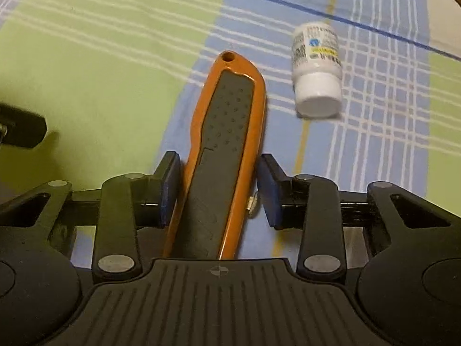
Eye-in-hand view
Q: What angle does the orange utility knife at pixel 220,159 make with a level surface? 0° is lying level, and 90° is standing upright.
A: 7 deg.
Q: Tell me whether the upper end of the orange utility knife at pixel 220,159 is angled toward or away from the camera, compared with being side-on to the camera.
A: Away.
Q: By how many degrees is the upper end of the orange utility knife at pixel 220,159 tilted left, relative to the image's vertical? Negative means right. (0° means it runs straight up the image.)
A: -12
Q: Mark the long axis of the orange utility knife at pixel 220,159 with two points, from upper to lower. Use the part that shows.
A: 242,53 and 196,264
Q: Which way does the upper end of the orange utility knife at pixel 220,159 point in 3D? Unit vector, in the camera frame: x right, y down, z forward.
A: [0.18, -0.91, 0.38]
